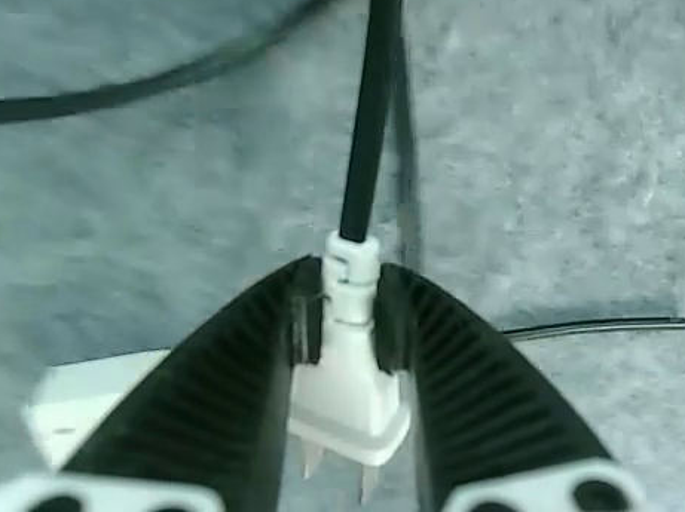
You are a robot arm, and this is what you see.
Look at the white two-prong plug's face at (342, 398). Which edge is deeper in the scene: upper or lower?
the lower edge

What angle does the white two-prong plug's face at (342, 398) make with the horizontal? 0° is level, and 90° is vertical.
16 deg

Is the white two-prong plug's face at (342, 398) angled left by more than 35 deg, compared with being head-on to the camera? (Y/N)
N

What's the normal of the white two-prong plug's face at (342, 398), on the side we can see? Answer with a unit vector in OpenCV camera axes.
x=-0.33, y=0.33, z=-0.88

